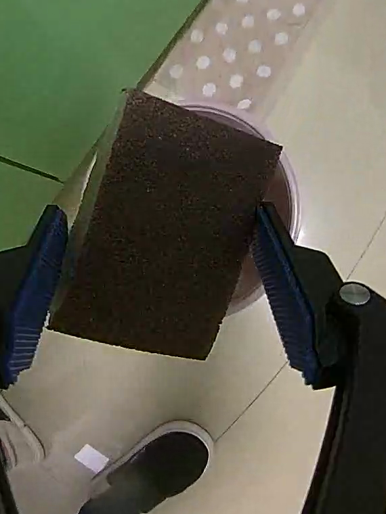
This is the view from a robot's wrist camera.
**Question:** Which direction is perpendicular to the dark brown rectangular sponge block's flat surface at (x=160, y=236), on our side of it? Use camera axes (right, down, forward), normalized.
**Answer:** (0.32, 0.28, -0.91)

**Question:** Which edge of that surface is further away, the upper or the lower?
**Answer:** lower

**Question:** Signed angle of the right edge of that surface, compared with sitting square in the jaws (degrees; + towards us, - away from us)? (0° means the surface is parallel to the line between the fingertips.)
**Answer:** -13

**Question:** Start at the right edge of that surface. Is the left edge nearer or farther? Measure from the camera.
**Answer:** nearer

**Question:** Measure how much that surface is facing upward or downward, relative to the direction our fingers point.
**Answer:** up by 18 degrees

